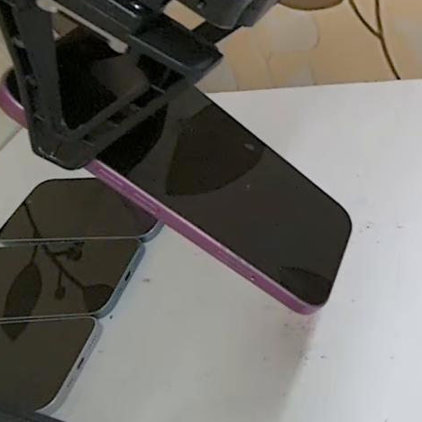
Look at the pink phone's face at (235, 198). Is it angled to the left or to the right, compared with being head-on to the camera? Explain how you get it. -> Normal (right, down, forward): (0.35, -0.58, -0.74)
Result: Right.
